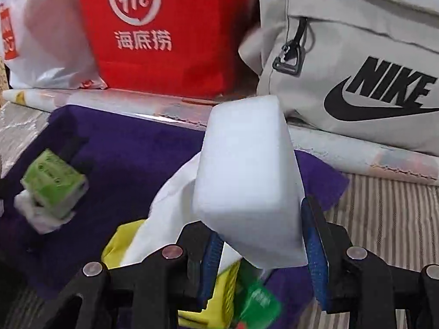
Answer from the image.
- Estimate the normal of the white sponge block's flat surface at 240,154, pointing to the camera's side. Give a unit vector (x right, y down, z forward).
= (-0.28, -0.60, -0.75)
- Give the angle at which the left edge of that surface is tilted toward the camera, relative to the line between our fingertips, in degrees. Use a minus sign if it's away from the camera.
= -9
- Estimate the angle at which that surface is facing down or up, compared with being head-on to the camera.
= Up by 40 degrees.
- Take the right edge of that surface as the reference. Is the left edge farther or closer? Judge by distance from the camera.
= Farther.
